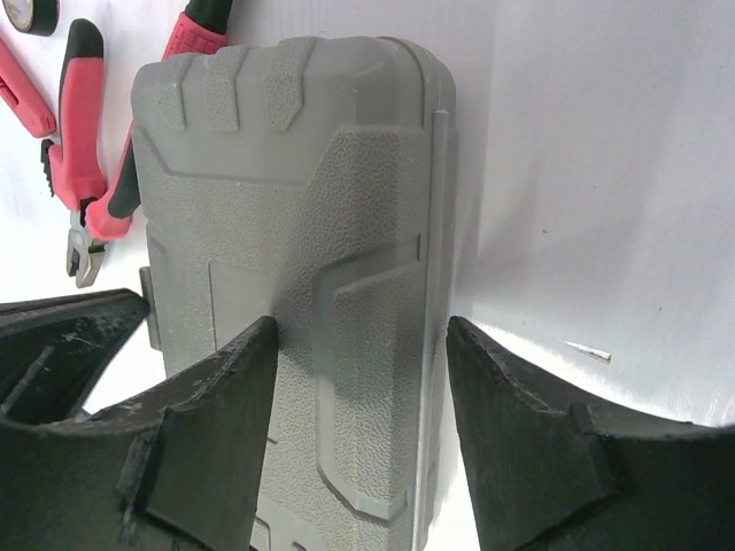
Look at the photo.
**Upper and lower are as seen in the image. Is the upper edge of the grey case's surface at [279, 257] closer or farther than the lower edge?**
Closer.

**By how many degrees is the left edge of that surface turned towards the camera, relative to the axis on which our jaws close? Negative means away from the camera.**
-35

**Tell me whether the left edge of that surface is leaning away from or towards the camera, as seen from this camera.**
Away.

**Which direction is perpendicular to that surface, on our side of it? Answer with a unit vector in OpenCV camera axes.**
[-0.58, 0.25, -0.78]

